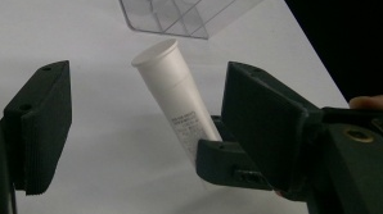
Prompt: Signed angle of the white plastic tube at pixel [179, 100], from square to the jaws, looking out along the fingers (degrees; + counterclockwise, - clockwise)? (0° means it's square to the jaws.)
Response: 28

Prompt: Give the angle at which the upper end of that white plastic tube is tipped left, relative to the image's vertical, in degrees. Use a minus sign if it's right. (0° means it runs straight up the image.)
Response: 27

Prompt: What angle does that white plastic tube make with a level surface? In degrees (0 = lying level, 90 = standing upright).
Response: 16°.

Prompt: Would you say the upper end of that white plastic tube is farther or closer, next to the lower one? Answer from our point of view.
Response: Closer.

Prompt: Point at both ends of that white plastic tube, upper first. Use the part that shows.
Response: [151, 46] and [209, 158]

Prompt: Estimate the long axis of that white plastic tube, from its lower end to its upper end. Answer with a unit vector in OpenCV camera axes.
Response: x=-0.41, y=-0.82, z=-0.39

